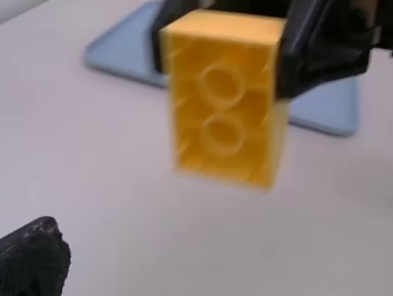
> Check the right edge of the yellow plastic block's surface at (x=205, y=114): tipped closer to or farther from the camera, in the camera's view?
Closer to the camera.
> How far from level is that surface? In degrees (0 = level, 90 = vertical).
88°.
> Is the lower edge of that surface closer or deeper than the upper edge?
Deeper.
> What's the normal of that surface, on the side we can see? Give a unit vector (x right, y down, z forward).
(-0.41, 0.50, -0.76)
